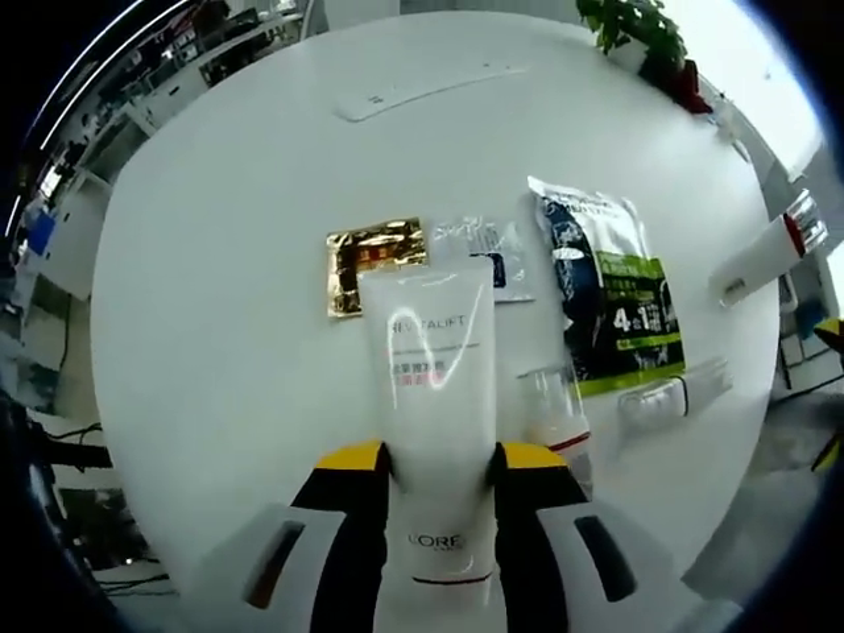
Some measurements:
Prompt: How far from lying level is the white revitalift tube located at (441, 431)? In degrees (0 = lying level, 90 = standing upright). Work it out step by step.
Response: Ends: upper (428, 260); lower (452, 597)
Axis, lower to upper (right, down, forward): [-0.08, -1.00, -0.04]
Up: [-0.03, -0.31, -0.95]
Result: 21°

